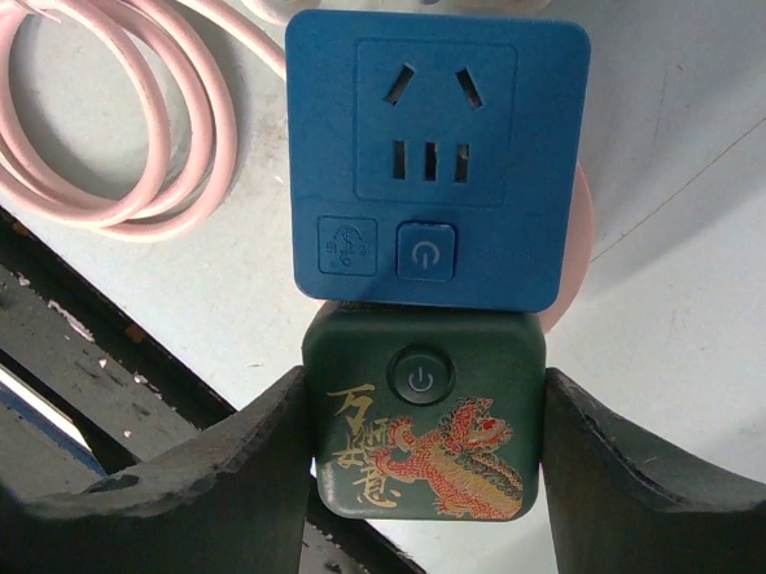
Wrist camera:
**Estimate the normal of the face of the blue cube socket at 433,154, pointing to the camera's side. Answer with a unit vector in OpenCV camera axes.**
x=-0.12, y=0.35, z=-0.93

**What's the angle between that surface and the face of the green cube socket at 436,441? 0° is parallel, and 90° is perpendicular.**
5°

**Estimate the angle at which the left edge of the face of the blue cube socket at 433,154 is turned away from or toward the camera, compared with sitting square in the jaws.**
Away by 2°

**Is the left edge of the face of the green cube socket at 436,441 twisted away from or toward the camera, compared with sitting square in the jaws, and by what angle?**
Away by 2°

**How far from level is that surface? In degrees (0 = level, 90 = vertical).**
7°

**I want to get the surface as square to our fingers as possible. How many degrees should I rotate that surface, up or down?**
Turn it down by 33°

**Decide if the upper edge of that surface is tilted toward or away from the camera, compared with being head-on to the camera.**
Toward

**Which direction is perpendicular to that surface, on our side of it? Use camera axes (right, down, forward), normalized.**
x=-0.12, y=0.26, z=-0.96

